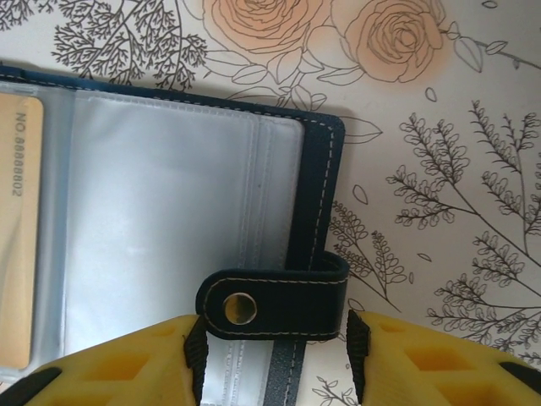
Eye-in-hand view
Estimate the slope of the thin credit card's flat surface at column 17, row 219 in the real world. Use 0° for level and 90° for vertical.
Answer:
3°
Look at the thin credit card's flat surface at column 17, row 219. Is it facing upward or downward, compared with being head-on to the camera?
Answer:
down
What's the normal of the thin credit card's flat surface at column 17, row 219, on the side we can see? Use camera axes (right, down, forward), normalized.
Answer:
x=0.00, y=0.13, z=-0.99
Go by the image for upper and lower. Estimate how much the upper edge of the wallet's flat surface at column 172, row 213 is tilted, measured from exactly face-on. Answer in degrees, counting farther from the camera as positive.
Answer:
-10
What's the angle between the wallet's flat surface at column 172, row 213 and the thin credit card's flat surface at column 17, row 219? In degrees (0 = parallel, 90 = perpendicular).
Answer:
1°
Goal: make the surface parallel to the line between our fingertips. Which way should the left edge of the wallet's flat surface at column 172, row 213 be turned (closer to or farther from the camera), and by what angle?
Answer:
0°
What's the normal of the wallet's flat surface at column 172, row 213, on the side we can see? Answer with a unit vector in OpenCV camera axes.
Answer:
x=0.00, y=0.14, z=-0.99
